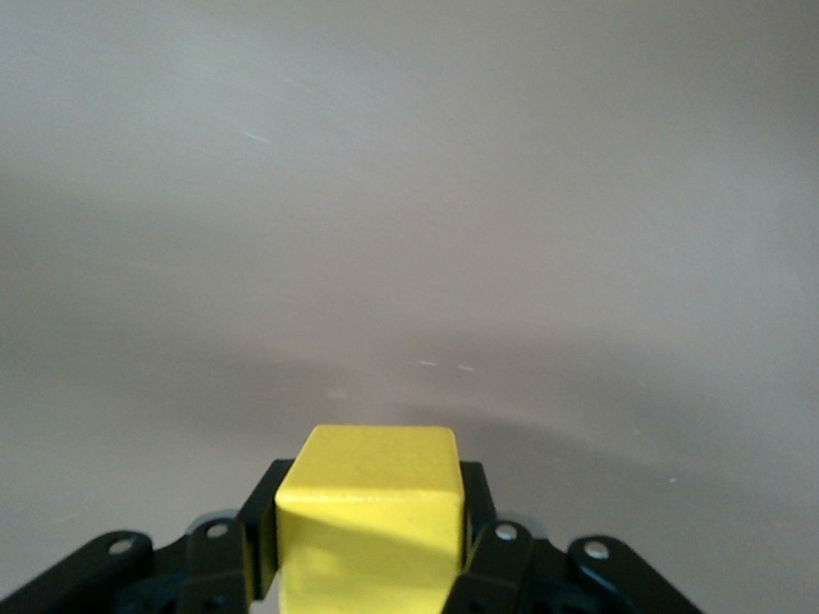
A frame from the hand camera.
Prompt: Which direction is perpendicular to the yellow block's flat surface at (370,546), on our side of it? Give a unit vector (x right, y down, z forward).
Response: (0.00, 0.09, -1.00)

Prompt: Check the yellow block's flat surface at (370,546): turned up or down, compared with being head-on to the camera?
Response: Down

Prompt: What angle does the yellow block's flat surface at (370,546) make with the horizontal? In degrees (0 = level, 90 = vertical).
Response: 6°

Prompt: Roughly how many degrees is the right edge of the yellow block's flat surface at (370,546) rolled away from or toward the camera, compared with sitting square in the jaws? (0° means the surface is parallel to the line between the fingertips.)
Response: 0°

